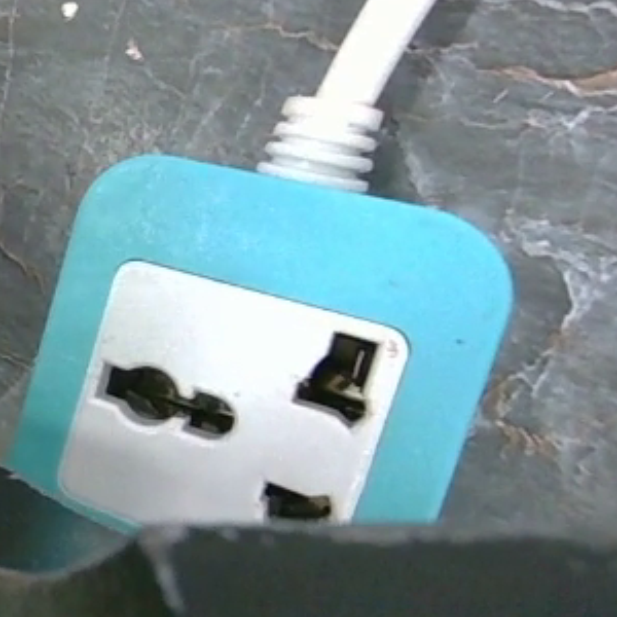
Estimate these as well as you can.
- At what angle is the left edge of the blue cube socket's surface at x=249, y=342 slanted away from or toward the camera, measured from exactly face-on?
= away by 7°
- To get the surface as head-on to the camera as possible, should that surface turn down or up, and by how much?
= turn it up by 4°
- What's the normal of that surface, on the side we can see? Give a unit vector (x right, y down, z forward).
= (-0.08, 0.04, -1.00)
